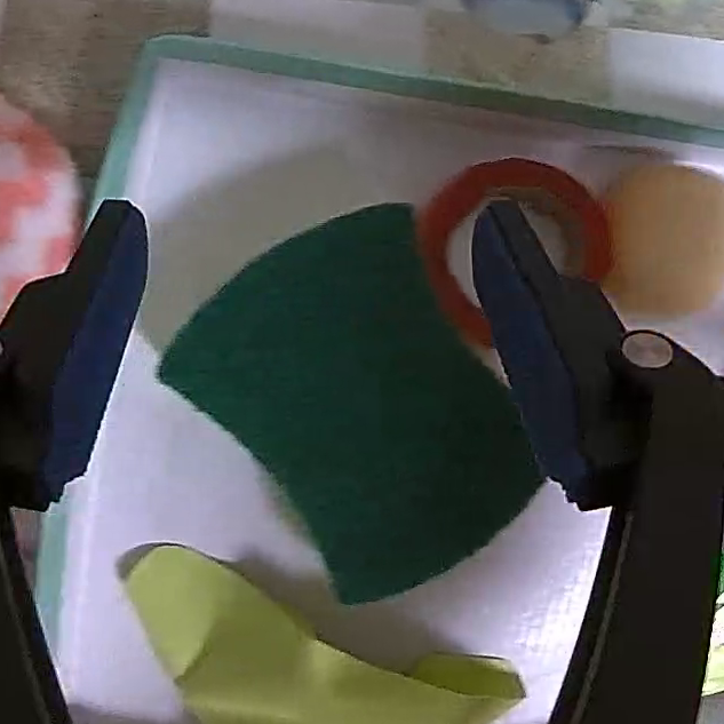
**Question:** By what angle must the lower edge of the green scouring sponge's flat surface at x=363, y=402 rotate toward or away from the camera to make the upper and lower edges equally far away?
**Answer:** turn it toward the camera by 12°

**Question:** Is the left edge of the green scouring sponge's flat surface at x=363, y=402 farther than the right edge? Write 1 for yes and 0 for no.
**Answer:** 0

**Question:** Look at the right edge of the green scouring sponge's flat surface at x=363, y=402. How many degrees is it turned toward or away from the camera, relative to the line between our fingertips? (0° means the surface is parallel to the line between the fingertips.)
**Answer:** away by 5°

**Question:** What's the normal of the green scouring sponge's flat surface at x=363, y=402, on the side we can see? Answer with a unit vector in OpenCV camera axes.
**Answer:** x=0.18, y=0.15, z=-0.97

